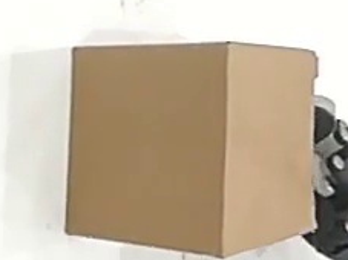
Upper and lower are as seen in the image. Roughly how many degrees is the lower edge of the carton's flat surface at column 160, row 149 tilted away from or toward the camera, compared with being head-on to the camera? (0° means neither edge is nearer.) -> 4 degrees away.
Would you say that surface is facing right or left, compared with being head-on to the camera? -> Left.
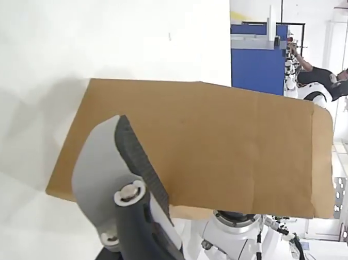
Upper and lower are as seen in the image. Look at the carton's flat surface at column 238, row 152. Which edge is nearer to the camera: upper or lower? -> Lower.
